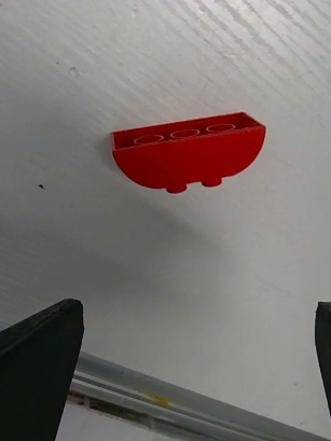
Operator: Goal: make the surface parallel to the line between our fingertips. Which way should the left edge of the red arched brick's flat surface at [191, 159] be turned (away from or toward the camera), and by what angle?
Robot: turn it away from the camera by 13 degrees
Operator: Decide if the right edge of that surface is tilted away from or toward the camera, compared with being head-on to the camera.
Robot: away from the camera
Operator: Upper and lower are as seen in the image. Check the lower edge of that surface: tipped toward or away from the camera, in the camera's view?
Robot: away from the camera
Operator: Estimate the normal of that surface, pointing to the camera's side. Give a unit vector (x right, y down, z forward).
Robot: [0.13, 0.40, -0.91]
